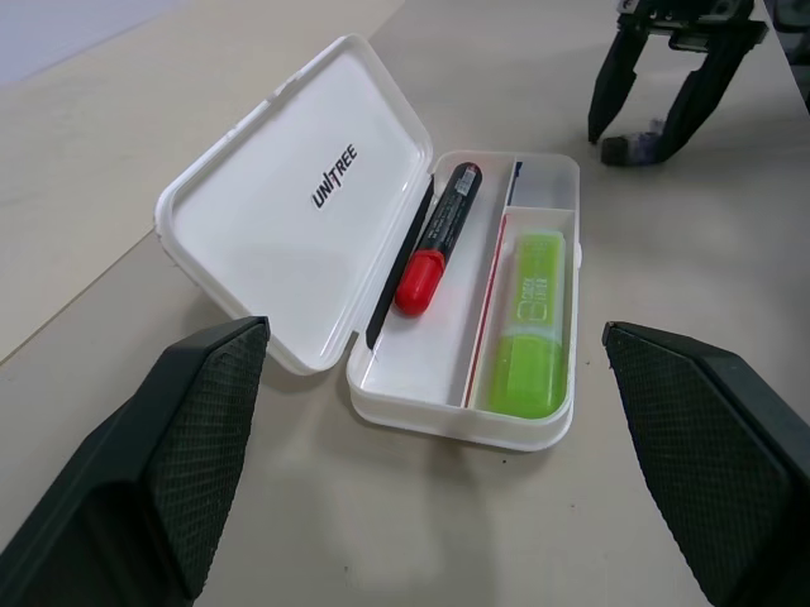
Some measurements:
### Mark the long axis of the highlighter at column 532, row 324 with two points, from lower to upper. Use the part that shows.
column 523, row 417 and column 540, row 230

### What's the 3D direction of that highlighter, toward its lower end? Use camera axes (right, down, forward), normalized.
[-0.24, 0.69, -0.69]

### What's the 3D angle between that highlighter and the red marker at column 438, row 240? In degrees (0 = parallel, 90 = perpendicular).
5 degrees

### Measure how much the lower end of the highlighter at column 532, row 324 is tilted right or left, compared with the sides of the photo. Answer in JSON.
{"direction": "left", "degrees": 5}

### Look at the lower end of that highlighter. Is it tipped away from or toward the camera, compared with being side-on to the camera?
toward

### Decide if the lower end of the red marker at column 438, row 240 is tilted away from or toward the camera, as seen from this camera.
toward

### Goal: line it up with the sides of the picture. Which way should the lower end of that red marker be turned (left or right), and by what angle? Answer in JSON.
{"turn": "right", "degrees": 24}

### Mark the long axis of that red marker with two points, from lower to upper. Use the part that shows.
column 405, row 314 and column 472, row 163

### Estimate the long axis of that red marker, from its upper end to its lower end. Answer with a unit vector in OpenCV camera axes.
[-0.31, 0.69, -0.65]

